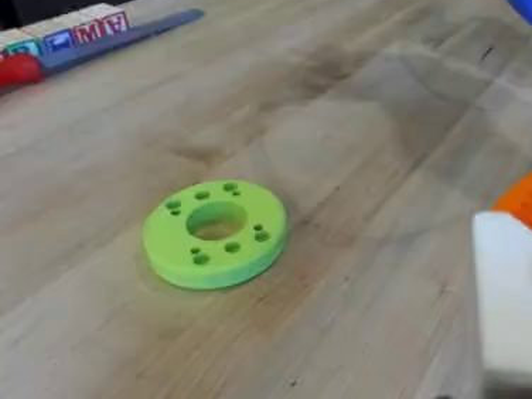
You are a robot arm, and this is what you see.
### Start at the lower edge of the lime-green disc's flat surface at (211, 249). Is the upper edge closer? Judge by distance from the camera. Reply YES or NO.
NO

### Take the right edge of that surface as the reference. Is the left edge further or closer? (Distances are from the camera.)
Further.

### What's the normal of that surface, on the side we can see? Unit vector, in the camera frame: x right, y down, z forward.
(-0.08, -0.73, -0.67)

